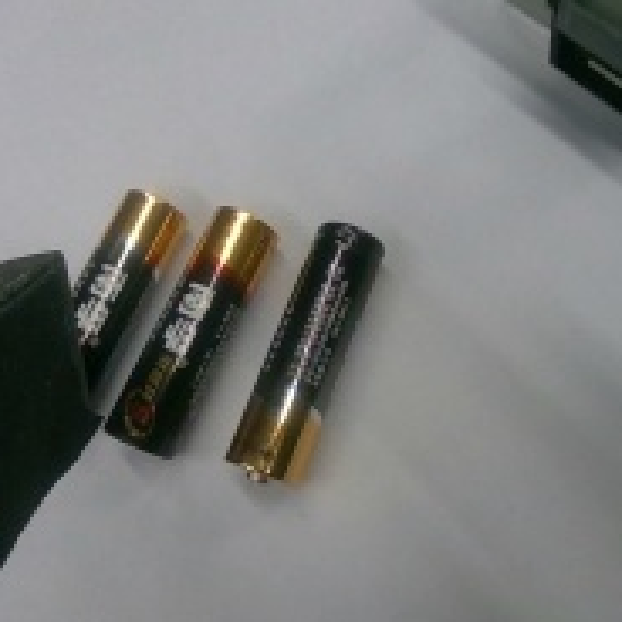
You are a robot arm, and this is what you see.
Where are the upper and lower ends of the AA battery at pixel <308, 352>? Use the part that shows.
<355, 227> and <259, 482>
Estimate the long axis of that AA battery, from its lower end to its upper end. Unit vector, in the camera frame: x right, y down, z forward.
(0.35, -0.92, 0.18)
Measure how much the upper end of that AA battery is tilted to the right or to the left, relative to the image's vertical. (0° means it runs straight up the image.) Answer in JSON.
{"direction": "right", "degrees": 21}
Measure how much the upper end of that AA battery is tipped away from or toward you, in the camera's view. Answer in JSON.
{"direction": "away", "degrees": 8}
